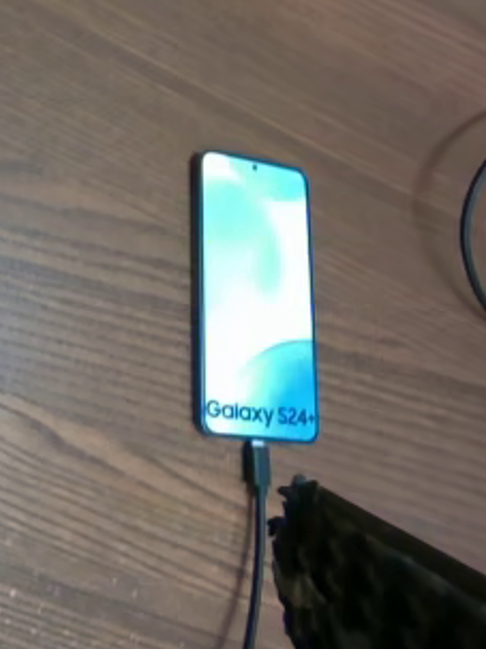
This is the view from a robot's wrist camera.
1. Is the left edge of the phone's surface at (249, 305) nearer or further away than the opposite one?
nearer
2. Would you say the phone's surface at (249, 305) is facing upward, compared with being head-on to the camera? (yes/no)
yes
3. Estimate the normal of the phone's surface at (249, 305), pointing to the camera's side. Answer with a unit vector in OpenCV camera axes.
x=0.65, y=-0.13, z=-0.75
